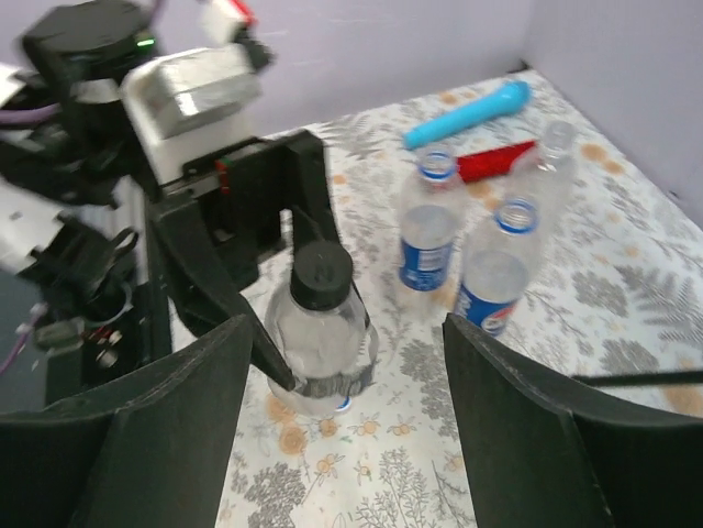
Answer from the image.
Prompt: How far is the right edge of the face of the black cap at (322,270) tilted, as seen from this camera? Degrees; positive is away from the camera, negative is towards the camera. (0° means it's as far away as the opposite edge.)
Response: 0

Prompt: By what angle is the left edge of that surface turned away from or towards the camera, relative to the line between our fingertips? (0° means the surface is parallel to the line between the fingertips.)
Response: 4° towards the camera

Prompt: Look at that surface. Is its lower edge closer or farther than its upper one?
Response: closer

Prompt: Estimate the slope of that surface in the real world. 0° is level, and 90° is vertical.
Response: 7°

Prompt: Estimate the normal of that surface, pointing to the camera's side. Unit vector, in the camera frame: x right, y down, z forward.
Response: [0.06, -0.56, -0.83]

